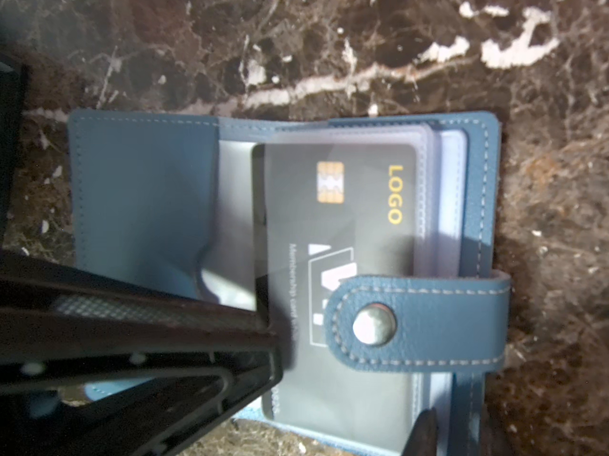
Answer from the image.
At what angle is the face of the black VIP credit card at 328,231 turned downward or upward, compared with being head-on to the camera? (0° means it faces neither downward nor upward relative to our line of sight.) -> 1° downward
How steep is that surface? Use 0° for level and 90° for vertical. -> 1°
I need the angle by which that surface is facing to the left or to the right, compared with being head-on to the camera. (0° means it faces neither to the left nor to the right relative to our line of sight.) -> 40° to the left
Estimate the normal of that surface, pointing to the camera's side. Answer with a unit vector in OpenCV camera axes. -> (-0.69, 0.01, -0.72)
